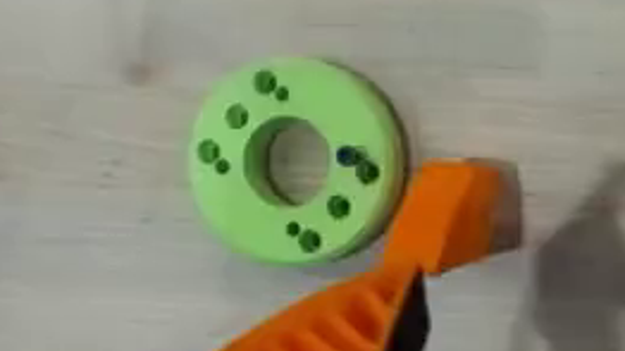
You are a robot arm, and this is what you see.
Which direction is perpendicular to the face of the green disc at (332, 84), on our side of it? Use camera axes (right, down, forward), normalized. x=-0.39, y=-0.01, z=-0.92
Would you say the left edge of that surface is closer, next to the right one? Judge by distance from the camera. No
